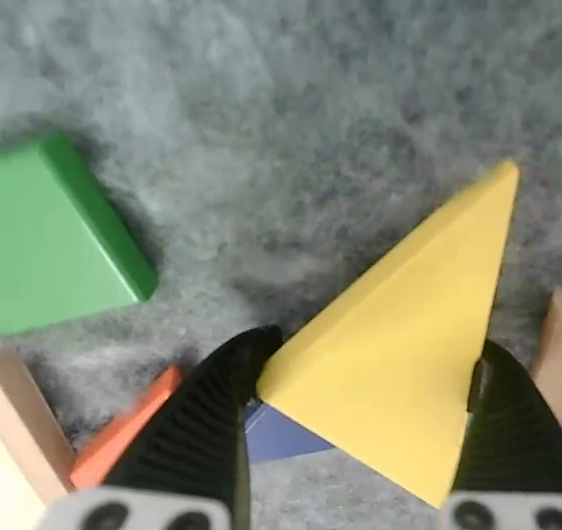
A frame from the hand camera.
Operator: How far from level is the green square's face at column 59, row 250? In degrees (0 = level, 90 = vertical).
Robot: 1°
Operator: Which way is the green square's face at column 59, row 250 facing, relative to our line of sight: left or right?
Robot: left
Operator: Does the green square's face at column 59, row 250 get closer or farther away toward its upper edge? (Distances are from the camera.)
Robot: closer
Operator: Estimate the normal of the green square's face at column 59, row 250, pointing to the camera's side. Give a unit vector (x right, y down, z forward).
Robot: (-0.14, 0.58, -0.80)
